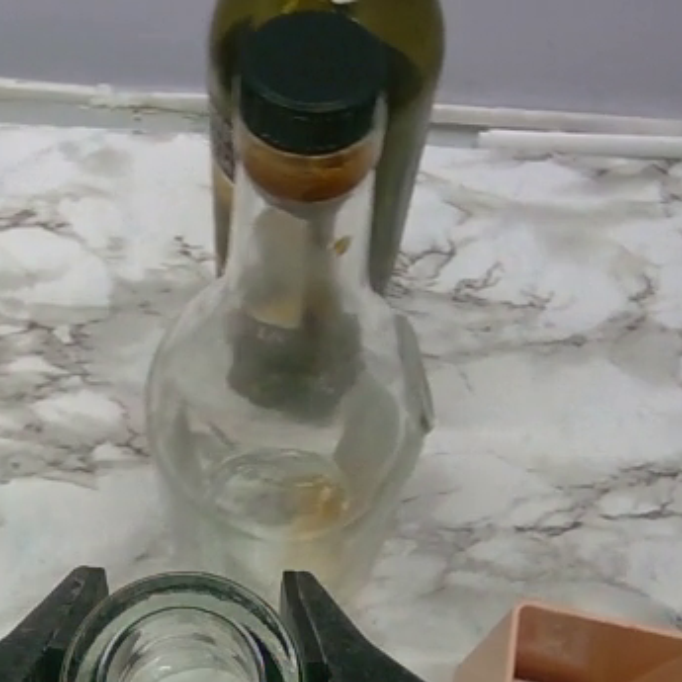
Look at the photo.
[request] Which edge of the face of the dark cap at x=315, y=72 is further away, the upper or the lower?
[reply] upper
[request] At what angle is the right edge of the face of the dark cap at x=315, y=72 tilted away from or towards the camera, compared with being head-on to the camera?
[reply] 6 degrees away
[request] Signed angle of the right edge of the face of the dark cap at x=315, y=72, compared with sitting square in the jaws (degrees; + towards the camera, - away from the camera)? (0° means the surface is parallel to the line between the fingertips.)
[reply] 0
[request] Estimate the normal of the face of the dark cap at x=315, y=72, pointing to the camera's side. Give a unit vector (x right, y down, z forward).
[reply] x=0.11, y=-0.43, z=-0.90
